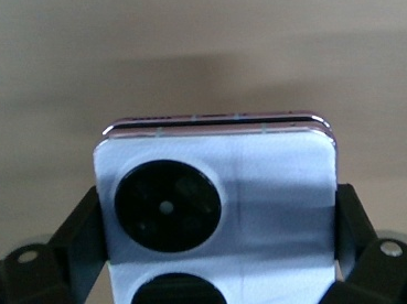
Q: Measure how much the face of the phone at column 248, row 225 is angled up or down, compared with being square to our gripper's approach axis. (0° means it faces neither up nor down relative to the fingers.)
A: Down by 6 deg
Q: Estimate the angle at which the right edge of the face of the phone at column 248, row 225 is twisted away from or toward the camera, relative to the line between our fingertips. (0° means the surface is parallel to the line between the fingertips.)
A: Away from the camera by 3 deg
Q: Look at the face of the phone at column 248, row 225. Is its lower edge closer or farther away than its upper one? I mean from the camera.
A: Farther away
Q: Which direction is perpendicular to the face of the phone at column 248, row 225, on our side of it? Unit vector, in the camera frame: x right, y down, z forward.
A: [-0.03, 0.46, -0.89]
